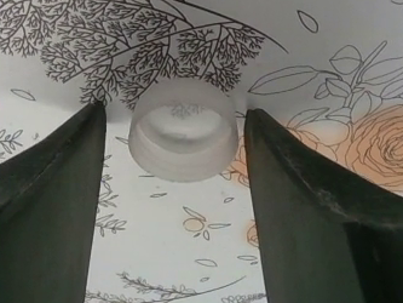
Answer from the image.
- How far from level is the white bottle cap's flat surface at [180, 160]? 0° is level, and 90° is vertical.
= 14 degrees
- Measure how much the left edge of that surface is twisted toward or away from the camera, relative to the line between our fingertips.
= 3 degrees away from the camera
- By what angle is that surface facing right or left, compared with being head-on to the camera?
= 4 degrees left
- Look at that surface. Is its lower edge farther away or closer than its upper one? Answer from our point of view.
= Farther away
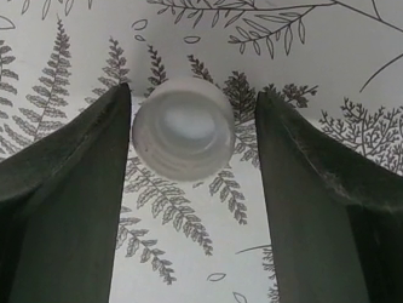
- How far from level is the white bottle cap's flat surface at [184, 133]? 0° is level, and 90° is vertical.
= 7 degrees
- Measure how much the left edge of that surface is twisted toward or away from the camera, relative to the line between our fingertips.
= 3 degrees away from the camera
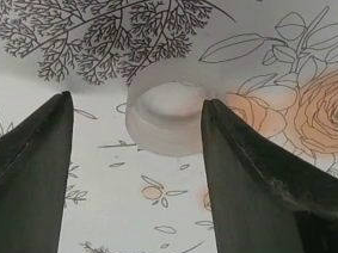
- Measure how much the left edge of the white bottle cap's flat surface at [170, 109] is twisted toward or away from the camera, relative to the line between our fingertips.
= 0 degrees
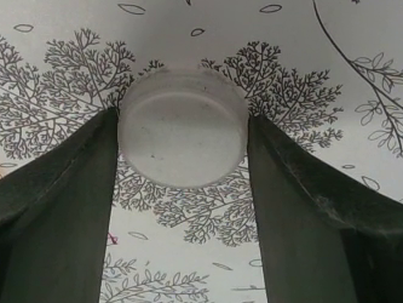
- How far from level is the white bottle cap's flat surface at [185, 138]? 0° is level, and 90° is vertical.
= 6 degrees
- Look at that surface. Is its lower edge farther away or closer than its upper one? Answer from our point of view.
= Farther away
